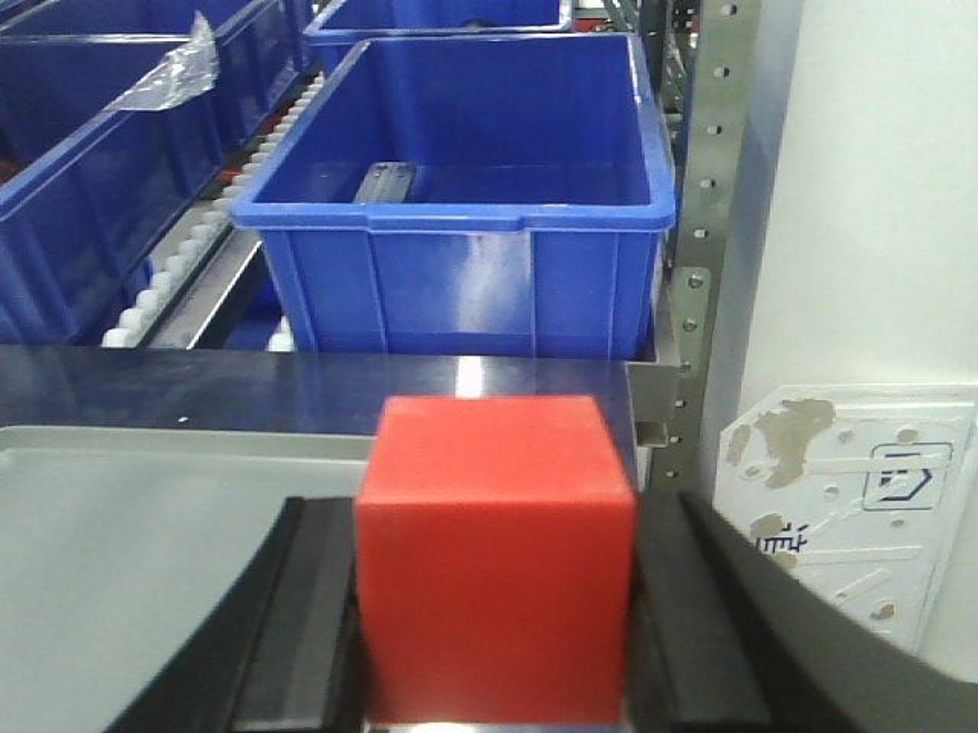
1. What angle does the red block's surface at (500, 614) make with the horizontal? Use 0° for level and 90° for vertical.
85 deg.
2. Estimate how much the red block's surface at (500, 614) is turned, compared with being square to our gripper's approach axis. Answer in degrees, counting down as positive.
3
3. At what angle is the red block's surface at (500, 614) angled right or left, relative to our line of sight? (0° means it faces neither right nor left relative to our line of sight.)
7 deg right.
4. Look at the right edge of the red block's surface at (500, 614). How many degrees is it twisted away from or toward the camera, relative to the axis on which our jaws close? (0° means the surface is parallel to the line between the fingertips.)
4 deg away from the camera.
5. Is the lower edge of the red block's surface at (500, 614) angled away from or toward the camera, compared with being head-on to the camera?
Away from the camera.
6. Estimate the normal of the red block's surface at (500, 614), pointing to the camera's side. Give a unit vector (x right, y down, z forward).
x=0.07, y=0.45, z=-0.89
